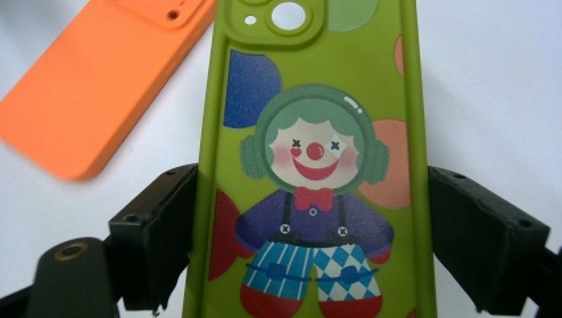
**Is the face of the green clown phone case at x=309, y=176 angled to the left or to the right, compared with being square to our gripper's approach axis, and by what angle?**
left by 1 degree

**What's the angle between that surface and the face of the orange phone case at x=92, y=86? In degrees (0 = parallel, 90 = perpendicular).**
4 degrees

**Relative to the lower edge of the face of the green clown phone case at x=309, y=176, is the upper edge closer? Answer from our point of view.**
no

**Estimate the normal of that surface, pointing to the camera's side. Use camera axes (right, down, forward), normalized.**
x=-0.01, y=-0.22, z=-0.98

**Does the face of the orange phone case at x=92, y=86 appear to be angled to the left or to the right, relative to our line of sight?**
left

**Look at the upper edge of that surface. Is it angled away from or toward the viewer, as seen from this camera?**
away

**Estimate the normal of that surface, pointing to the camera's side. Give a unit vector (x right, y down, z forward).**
x=-0.07, y=-0.25, z=-0.97

